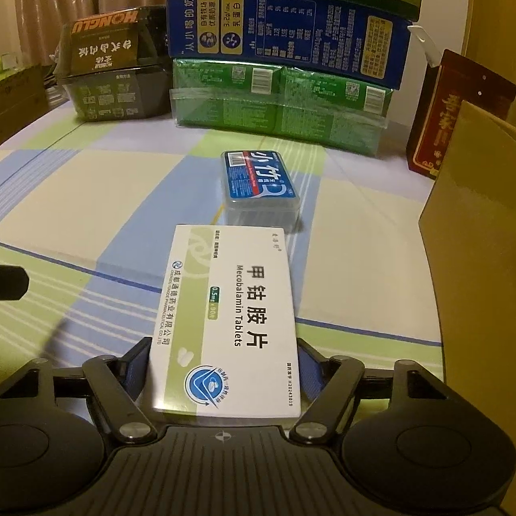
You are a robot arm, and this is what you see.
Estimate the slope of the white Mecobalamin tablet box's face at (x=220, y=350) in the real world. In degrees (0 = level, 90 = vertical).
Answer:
1°
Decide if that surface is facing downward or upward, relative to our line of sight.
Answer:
Up
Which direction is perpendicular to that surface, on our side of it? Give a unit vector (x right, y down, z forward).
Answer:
x=0.08, y=-0.67, z=-0.74
